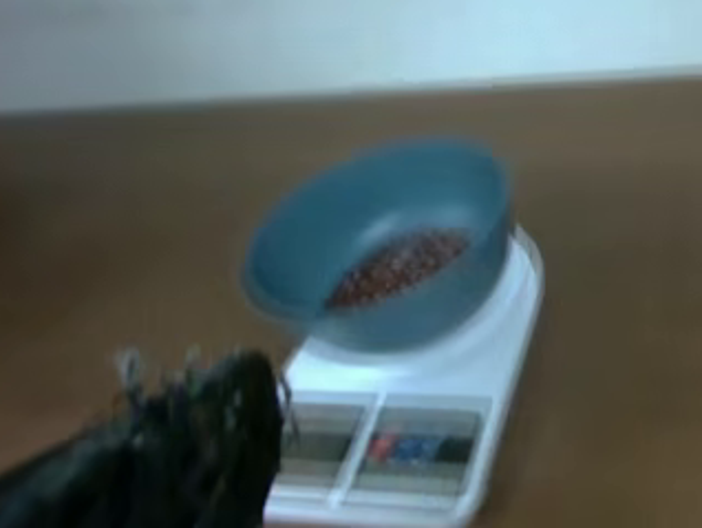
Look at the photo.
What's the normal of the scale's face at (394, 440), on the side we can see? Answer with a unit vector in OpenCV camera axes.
(-0.39, -0.65, -0.65)
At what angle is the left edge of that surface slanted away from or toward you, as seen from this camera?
away from me by 25°
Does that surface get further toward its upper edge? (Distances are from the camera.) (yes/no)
yes
